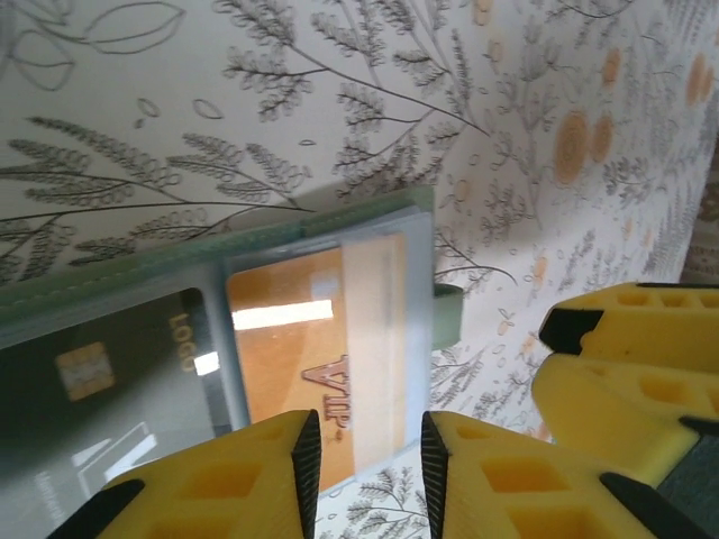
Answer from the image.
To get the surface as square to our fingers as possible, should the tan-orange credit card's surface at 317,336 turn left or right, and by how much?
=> turn it left by 36°
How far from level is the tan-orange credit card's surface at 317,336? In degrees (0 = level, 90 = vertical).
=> 6°
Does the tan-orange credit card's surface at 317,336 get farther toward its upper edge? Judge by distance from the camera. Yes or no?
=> no
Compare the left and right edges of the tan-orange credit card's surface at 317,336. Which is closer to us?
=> left
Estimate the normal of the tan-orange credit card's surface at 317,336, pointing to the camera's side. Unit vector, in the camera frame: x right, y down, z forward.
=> [0.58, 0.28, -0.77]
